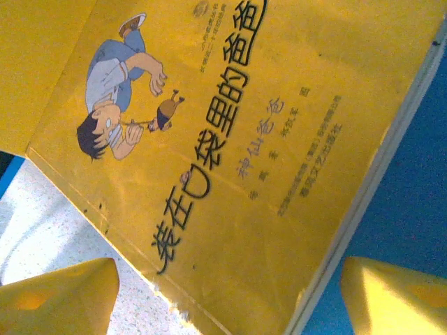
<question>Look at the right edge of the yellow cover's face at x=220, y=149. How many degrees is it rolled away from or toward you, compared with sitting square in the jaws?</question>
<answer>29° toward me</answer>
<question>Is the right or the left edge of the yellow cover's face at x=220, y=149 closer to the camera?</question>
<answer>The right edge</answer>
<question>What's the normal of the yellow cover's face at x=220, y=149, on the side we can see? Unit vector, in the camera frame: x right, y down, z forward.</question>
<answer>[-0.50, -0.24, -0.83]</answer>
